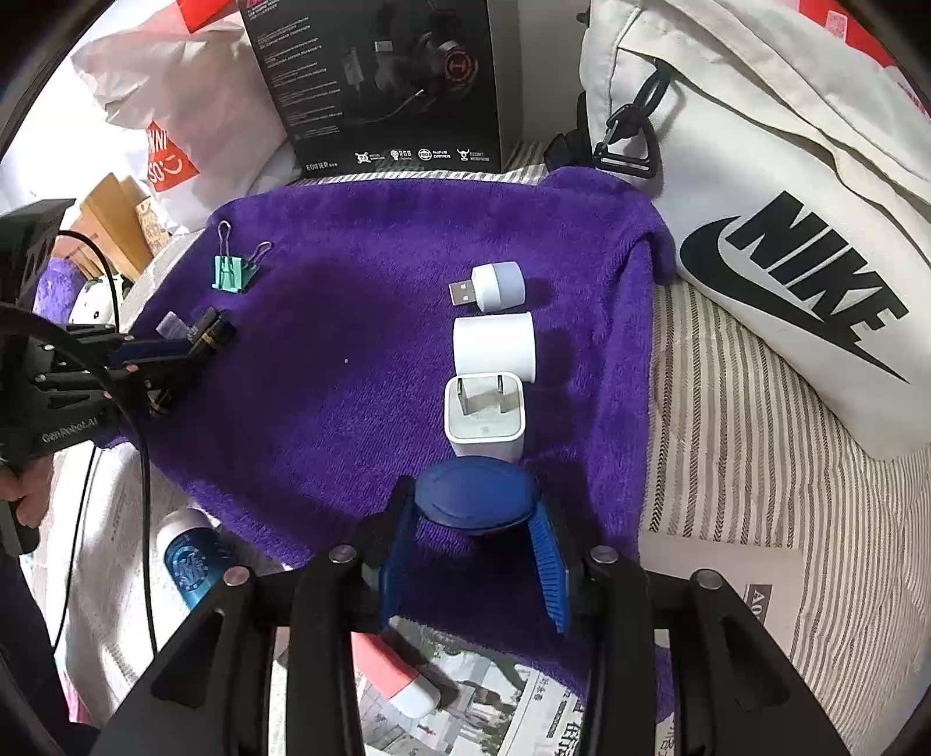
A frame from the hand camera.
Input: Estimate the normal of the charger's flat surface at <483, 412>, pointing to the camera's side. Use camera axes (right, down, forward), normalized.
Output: [-0.14, -0.48, -0.86]
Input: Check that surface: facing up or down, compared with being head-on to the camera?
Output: up
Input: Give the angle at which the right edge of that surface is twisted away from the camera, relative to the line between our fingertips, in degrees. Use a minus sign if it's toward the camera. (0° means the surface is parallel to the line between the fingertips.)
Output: -7
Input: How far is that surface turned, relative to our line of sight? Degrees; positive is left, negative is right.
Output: 6
